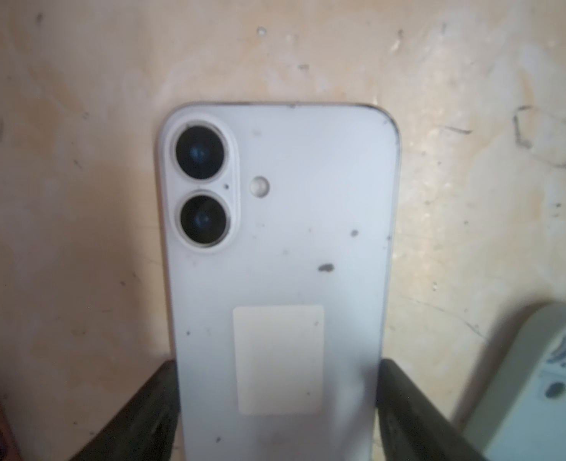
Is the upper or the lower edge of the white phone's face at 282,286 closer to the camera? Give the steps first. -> Normal (right, down, forward): x=0.04, y=0.24, z=-0.97
Result: Upper.
